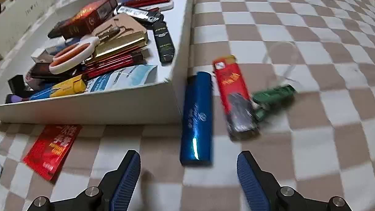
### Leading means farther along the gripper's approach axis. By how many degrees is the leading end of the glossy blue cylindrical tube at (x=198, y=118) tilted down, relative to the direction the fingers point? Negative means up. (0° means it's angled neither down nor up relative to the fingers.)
-44

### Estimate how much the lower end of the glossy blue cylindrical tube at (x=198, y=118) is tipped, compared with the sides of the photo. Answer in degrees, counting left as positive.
3

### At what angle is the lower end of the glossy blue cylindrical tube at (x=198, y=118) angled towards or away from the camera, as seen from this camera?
29° towards

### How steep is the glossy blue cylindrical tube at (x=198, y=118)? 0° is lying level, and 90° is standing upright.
3°

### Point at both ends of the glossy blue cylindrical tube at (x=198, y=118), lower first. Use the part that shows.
(x=195, y=166) and (x=200, y=71)

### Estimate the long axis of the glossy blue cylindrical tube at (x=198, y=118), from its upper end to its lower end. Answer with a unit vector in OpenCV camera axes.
x=-0.07, y=0.85, z=-0.52

